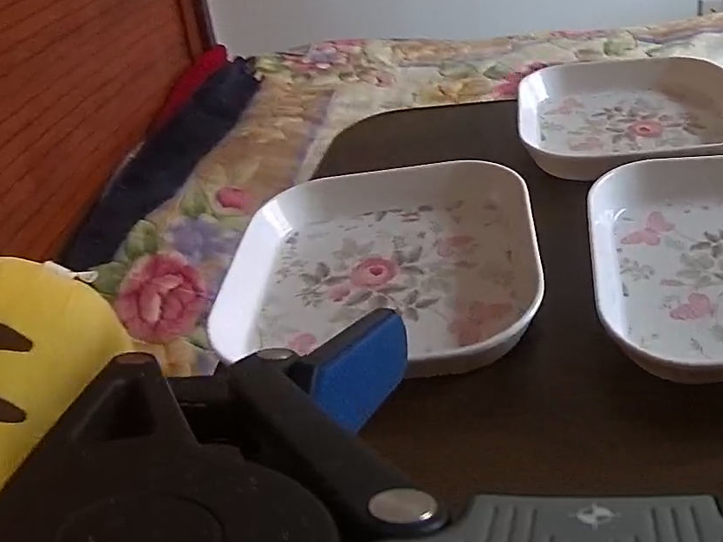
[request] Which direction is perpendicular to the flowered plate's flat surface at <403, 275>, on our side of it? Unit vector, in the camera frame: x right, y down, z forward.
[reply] x=-0.24, y=-0.77, z=-0.59
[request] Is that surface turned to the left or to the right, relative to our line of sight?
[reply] to the left
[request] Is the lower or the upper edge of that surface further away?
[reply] the upper edge
